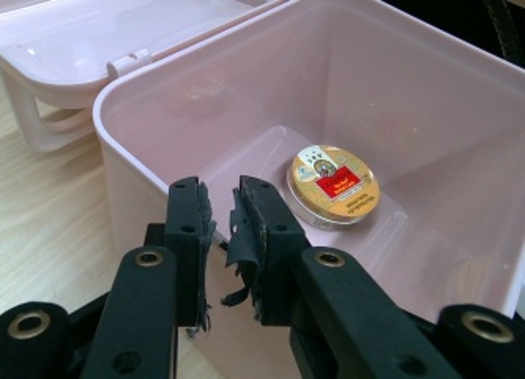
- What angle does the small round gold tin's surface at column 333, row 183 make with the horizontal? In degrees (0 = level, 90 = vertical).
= 1 degree.
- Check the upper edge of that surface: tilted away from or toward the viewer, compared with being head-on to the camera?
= Away.
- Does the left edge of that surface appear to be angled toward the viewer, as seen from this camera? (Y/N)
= Y
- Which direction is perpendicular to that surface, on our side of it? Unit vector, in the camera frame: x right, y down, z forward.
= x=0.29, y=-0.56, z=-0.78
